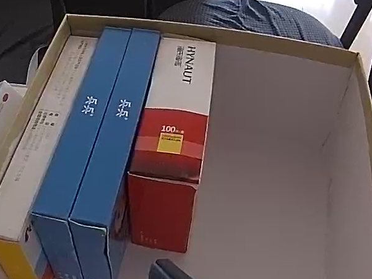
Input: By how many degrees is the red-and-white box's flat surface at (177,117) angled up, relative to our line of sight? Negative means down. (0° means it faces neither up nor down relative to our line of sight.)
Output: 40
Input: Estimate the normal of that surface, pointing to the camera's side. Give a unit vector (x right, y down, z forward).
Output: (0.07, -0.61, -0.79)
